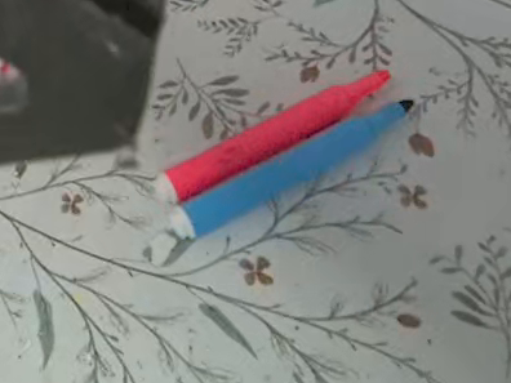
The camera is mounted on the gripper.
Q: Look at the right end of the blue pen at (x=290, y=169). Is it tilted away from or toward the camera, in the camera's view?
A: away
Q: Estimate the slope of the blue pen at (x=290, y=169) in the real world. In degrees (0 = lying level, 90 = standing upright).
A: 2°
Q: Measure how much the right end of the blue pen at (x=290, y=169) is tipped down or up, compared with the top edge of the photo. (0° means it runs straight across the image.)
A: 27° up
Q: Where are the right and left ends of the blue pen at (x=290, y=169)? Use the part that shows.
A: (x=414, y=105) and (x=177, y=227)
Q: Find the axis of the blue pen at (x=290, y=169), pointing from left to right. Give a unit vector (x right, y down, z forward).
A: [0.82, -0.46, 0.33]
